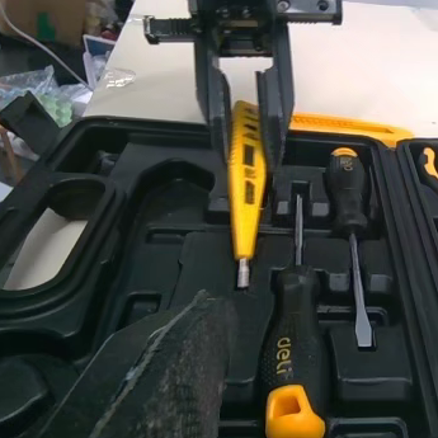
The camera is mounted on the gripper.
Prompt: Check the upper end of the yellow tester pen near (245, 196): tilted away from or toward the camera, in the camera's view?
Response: Away

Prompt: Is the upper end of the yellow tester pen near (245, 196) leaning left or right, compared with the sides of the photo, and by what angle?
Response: Right by 2 deg

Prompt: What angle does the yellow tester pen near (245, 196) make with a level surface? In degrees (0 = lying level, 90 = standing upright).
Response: 14 deg

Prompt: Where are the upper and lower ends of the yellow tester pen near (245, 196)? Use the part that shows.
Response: (249, 102) and (242, 287)

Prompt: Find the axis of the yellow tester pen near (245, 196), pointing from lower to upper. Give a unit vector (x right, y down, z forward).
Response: x=0.06, y=-0.76, z=0.65

